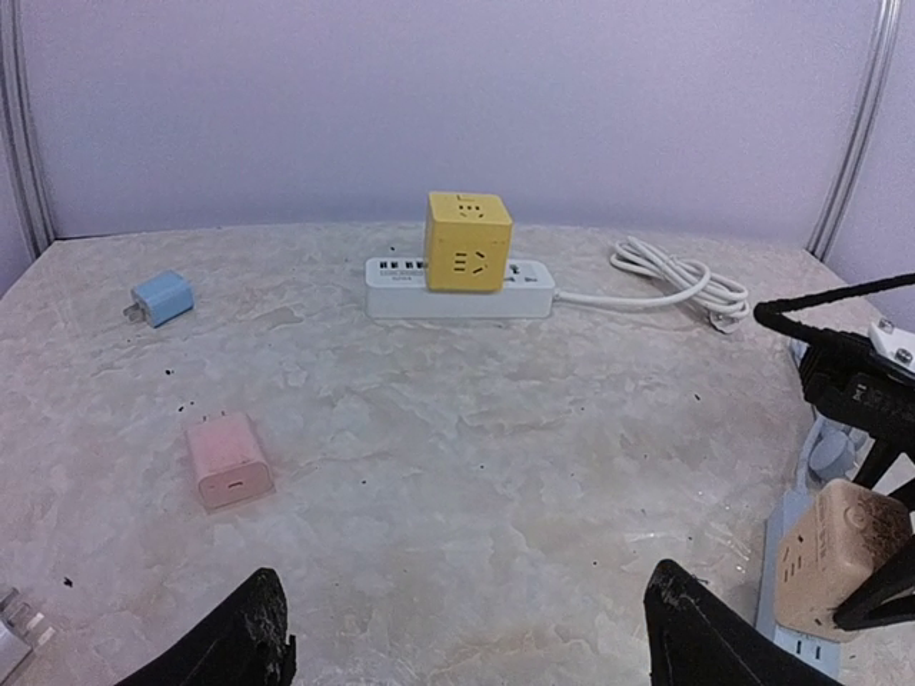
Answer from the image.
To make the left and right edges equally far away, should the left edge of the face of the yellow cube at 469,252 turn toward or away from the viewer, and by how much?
turn it away from the viewer by 9°
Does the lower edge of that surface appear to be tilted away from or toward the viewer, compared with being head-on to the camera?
away
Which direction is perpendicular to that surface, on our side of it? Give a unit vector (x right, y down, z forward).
(0.11, 0.62, -0.78)
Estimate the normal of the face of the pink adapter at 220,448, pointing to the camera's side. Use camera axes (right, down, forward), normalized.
(0.11, -0.80, -0.59)
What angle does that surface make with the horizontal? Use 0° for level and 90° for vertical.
1°
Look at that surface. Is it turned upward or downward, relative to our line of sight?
up
